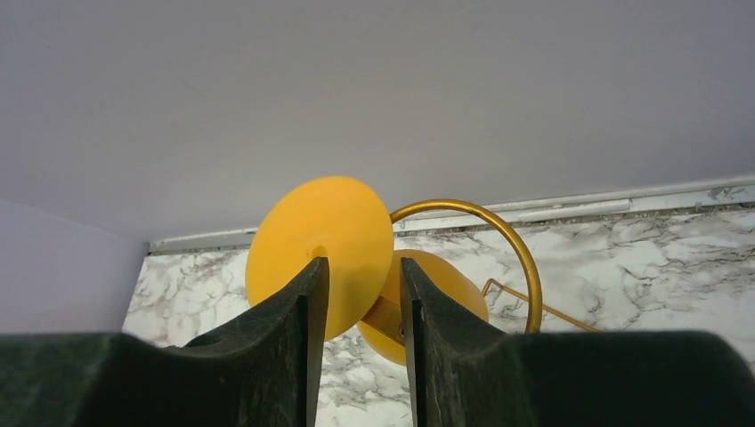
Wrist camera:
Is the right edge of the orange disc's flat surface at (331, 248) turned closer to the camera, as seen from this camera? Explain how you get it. Normal (right, down, forward): [-0.31, -0.38, -0.87]
Result: yes
